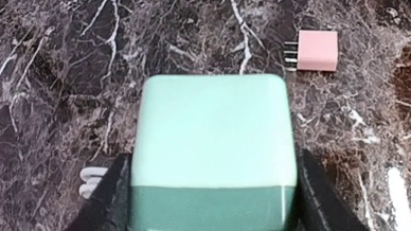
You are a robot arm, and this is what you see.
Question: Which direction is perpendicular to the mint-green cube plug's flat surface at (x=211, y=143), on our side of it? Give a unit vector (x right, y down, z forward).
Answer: x=-0.05, y=-0.42, z=-0.91

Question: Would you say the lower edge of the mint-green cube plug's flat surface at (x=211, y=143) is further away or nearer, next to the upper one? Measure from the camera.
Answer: Nearer.

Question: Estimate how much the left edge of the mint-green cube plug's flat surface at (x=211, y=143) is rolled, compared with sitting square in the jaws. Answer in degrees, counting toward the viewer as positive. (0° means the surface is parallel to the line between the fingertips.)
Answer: -1

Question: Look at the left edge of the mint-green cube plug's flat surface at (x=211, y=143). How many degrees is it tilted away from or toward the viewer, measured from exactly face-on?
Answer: Away from the viewer by 2 degrees.

